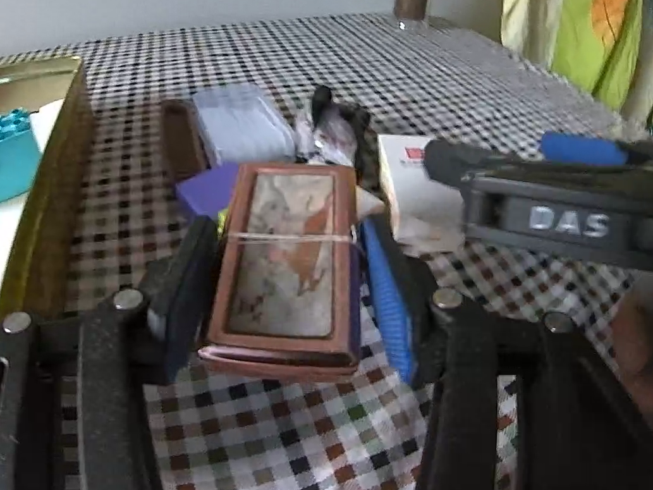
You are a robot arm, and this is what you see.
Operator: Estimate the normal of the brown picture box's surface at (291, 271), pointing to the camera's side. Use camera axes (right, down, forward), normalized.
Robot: (0.06, -0.55, -0.83)
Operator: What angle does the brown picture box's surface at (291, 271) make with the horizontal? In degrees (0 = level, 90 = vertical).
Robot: 9 deg
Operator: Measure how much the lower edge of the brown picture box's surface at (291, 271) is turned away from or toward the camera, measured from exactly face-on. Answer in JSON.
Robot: {"direction": "toward", "degrees": 30}
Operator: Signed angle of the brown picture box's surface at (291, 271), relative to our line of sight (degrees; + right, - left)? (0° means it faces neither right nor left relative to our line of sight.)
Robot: 0
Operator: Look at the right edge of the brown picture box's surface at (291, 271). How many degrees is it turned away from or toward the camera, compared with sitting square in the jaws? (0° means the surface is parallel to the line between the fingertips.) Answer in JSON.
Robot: {"direction": "toward", "degrees": 1}
